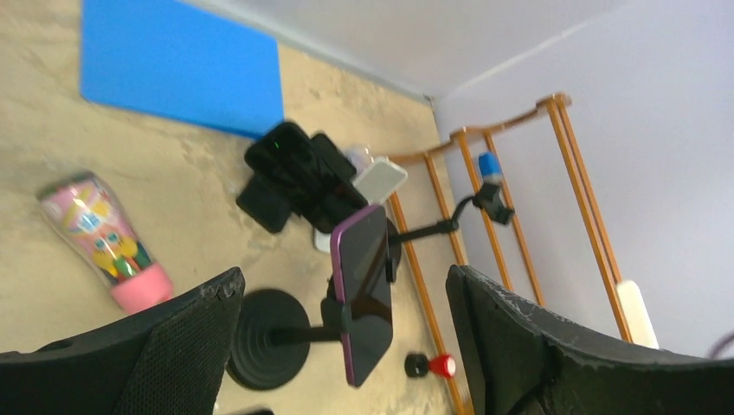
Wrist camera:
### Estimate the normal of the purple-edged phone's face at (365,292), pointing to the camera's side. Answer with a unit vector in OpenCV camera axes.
[0.87, 0.11, -0.49]

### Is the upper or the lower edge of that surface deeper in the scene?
The lower edge.

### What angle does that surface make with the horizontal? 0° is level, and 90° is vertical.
24 degrees.

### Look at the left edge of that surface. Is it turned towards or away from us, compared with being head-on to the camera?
Towards us.

